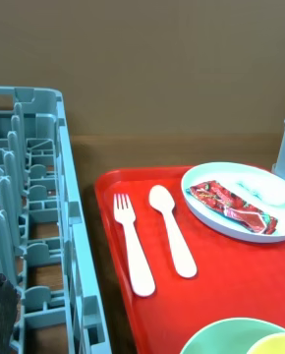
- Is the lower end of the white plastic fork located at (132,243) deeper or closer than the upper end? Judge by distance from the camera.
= closer
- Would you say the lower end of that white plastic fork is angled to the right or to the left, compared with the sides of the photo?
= to the right
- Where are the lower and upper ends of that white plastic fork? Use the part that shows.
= (146,296) and (119,193)
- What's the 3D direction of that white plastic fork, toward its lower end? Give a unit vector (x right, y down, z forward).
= x=0.20, y=0.52, z=-0.83
